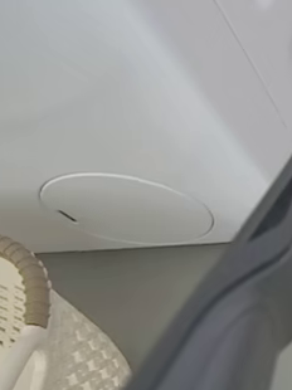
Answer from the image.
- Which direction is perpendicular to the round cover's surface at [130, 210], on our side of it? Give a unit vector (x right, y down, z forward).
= (-0.23, 0.88, -0.41)
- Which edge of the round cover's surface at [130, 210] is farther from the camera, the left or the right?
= The left edge.
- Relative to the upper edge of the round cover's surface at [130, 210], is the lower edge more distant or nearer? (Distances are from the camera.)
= More distant.
